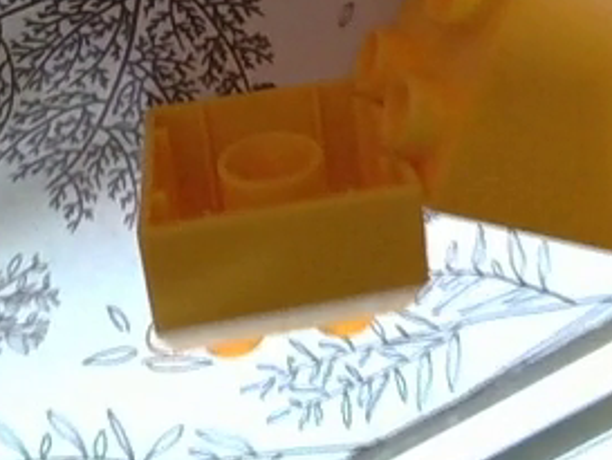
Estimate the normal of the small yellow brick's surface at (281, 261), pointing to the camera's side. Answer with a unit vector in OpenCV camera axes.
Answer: x=0.11, y=0.46, z=-0.88
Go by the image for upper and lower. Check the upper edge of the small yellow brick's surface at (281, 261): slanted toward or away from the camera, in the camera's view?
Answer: Toward.
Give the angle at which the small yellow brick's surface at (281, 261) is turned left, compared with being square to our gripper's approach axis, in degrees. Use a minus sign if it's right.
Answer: -7
